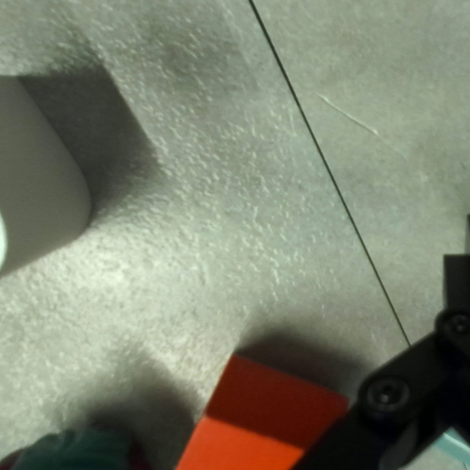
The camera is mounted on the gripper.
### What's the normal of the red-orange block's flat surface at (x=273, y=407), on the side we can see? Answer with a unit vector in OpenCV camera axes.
(0.27, -0.71, -0.65)

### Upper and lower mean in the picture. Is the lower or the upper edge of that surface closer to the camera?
lower

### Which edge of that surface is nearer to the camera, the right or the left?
left

